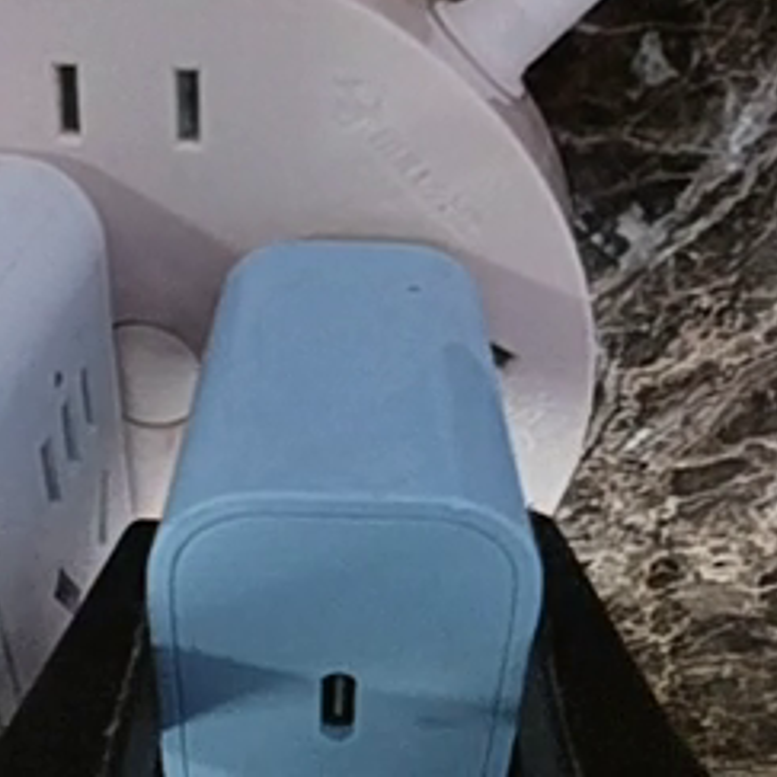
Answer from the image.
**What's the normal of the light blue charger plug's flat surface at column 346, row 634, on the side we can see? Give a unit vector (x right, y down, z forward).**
(0.03, 0.49, -0.87)

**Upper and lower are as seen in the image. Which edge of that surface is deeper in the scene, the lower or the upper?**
the lower edge

